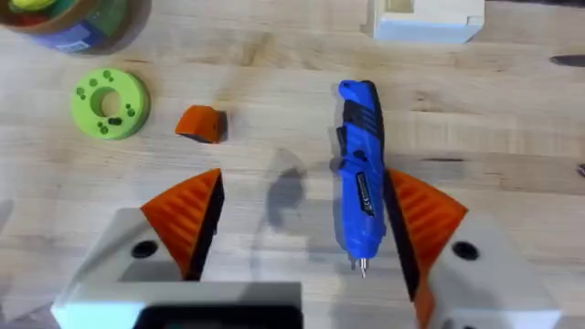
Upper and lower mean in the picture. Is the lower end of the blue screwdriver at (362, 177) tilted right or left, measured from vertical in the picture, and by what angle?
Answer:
0°
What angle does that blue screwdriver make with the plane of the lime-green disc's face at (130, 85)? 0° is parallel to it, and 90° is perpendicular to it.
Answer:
3°
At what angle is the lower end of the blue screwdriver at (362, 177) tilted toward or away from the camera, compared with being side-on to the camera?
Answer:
toward by 3°
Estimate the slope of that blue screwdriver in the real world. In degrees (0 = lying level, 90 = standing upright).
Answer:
2°
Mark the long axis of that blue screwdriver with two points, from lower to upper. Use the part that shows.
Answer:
(362, 277) and (362, 79)
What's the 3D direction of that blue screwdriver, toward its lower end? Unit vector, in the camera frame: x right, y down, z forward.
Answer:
x=-0.02, y=1.00, z=-0.09
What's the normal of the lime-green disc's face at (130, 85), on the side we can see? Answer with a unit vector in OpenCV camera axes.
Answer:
x=-0.03, y=-0.04, z=-1.00
